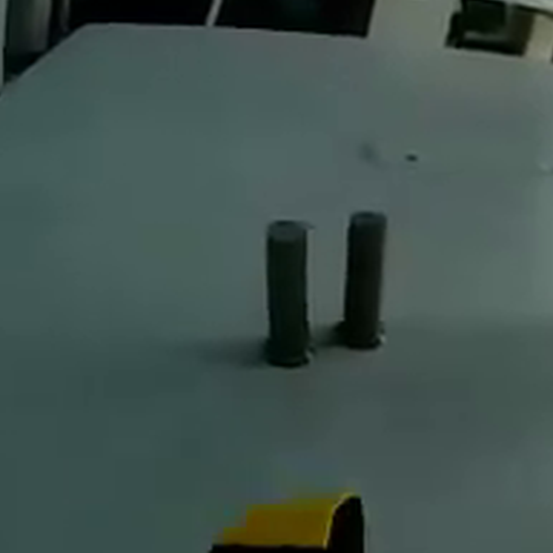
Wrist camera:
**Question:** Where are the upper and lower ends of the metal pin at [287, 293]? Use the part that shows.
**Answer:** [287, 221] and [290, 365]

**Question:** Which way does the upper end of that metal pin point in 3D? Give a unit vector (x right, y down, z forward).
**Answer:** [0.00, -0.87, -0.49]

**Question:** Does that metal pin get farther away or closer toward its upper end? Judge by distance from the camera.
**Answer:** closer

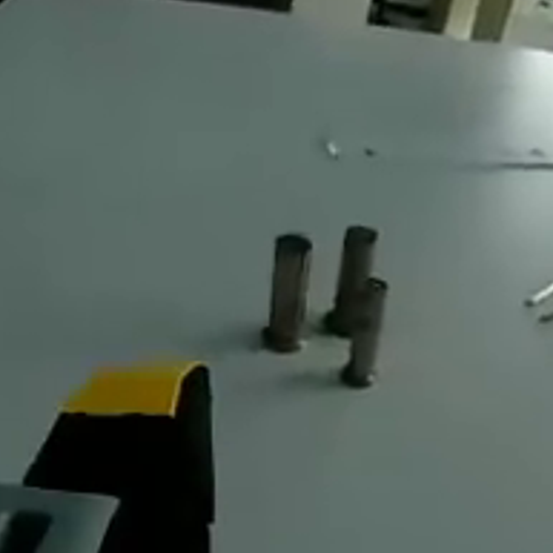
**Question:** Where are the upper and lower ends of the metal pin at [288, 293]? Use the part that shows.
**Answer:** [296, 234] and [282, 352]

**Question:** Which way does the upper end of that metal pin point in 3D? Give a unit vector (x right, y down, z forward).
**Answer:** [0.11, -0.82, -0.56]

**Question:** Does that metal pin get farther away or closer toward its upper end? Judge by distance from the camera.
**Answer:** closer

